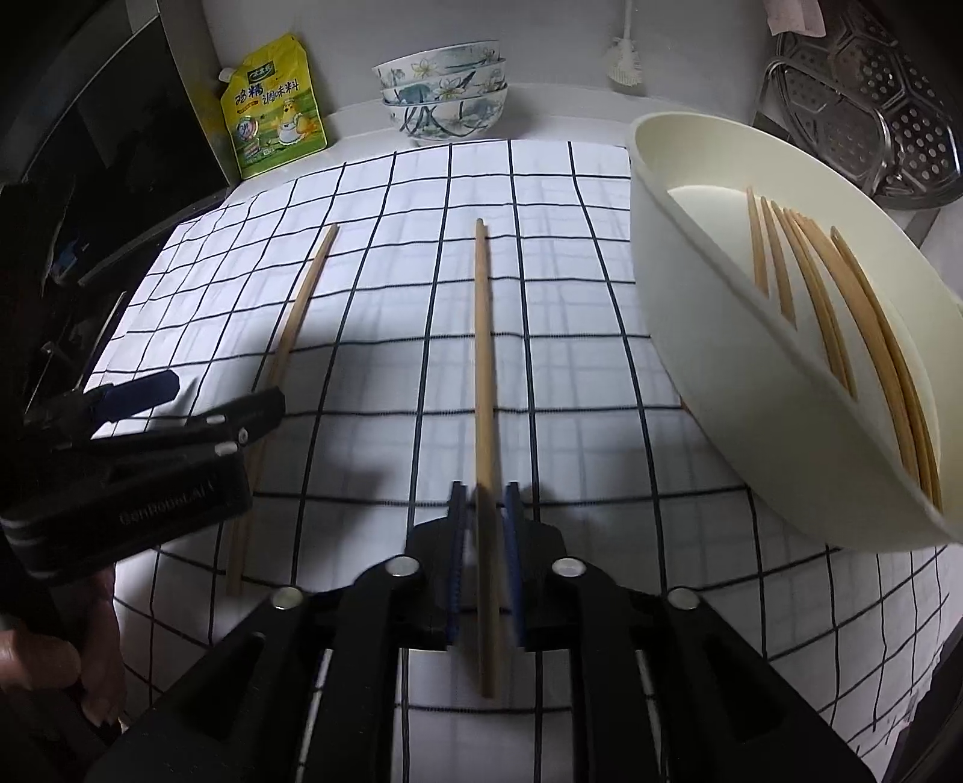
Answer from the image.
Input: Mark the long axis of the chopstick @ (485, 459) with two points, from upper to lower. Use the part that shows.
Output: (481, 218) and (489, 697)
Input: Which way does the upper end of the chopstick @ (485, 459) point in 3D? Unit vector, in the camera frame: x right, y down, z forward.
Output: (-0.01, -0.86, 0.51)
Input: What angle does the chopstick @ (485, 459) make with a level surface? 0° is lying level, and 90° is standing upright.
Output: 0°
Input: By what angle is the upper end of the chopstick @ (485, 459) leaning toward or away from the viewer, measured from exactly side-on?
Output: away from the viewer by 32°
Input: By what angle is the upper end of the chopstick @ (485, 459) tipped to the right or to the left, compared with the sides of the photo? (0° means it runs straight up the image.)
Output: to the left by 1°
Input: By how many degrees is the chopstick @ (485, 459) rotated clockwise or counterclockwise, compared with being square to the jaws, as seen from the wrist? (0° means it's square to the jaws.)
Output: counterclockwise by 1°
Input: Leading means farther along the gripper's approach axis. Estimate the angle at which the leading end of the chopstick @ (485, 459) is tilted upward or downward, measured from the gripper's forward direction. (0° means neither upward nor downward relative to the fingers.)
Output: upward by 48°
